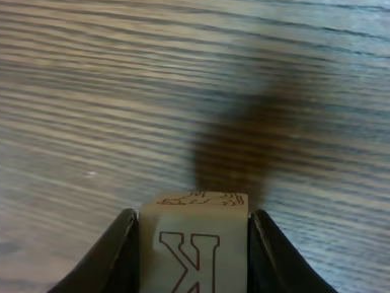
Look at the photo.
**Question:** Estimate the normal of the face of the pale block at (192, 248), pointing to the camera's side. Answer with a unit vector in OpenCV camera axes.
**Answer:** (-0.08, 0.00, -1.00)

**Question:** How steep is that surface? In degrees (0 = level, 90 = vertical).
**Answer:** 16 deg.

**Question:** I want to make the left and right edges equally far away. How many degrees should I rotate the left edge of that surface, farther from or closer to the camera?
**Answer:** Turn it closer to the camera by 5 deg.

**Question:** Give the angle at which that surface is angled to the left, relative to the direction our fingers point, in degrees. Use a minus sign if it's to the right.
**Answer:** 6

